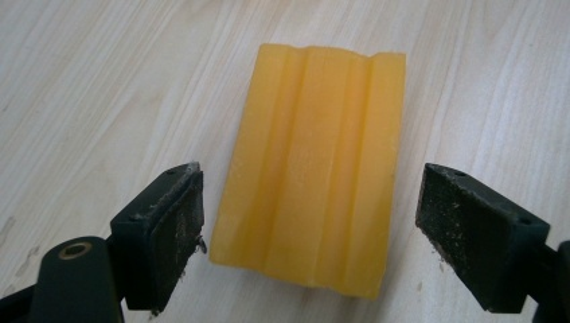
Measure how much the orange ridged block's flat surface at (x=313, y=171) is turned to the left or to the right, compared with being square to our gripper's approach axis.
9° left
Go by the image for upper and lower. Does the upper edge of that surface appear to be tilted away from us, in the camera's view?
yep
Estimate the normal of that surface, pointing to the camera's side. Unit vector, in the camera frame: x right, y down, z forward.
x=-0.14, y=-0.25, z=-0.96
